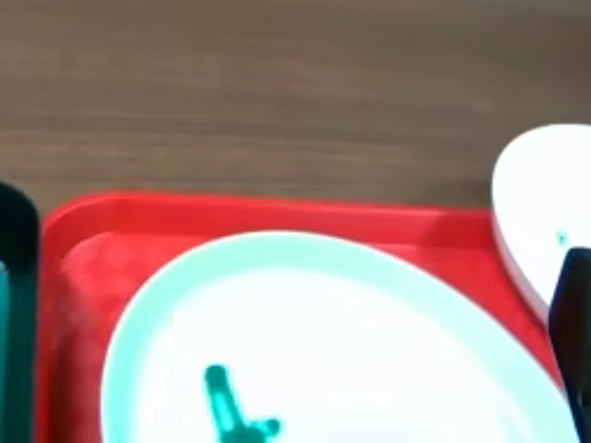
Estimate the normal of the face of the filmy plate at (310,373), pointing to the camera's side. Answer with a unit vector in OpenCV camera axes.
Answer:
x=0.30, y=-0.71, z=-0.64
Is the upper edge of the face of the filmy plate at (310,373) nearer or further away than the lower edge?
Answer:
Further away
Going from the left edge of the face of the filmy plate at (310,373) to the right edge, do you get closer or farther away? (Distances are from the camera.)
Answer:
Farther away
